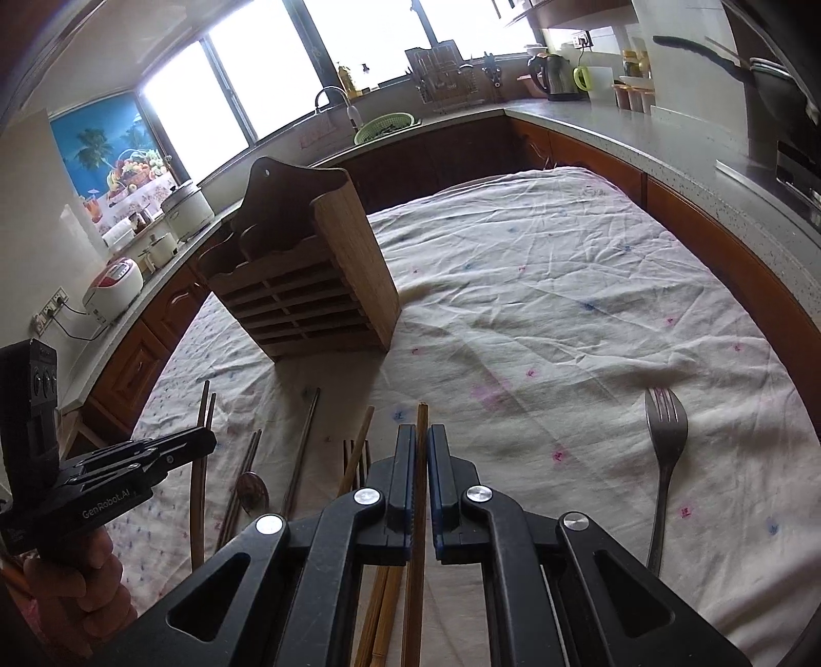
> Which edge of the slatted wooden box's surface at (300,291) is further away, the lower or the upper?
Lower.
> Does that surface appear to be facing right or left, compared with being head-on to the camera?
Left.
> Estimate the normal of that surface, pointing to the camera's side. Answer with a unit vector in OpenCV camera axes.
x=-0.18, y=0.72, z=-0.67
